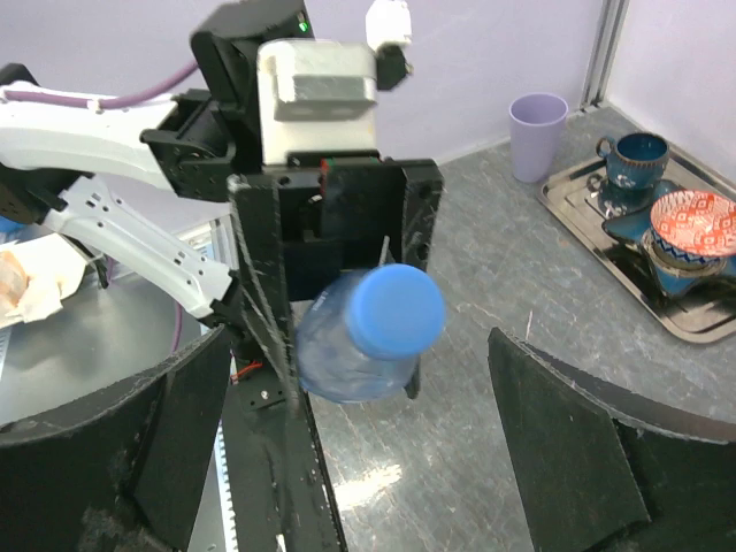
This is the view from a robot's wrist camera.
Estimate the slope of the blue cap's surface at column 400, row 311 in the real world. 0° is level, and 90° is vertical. 32 degrees
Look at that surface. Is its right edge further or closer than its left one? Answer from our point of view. Further
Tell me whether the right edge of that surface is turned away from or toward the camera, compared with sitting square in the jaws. Away
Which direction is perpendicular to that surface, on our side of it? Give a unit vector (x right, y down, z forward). [0.17, -0.19, -0.97]
